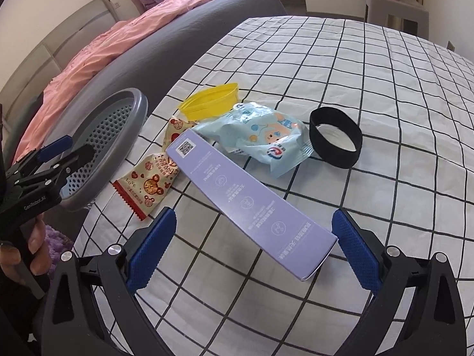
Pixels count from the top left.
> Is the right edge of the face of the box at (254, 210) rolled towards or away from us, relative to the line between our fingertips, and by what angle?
11° towards us.
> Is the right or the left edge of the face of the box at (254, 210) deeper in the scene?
The left edge.
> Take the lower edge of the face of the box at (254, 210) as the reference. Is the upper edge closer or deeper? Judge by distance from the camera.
Deeper.
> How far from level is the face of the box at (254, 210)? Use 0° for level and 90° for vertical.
1°.
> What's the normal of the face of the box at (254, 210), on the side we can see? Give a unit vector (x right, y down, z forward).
x=-0.26, y=-0.47, z=-0.84
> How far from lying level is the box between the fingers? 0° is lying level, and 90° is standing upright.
0°.
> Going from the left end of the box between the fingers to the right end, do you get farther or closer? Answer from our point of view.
Closer.
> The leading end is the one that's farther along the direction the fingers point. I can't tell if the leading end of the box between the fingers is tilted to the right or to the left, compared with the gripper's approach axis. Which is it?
To the left.
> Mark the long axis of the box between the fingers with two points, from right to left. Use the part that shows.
(321, 264) and (177, 137)
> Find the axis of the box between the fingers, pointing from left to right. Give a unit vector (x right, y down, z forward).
x=0.65, y=0.56, z=-0.51
